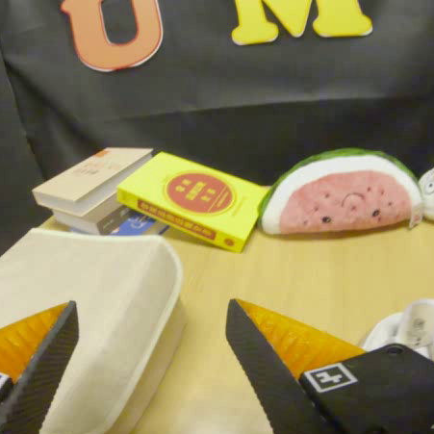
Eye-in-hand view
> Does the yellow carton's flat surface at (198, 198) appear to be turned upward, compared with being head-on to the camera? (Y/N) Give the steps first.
Normal (right, down, forward): [0.12, -0.66, -0.75]
Result: Y
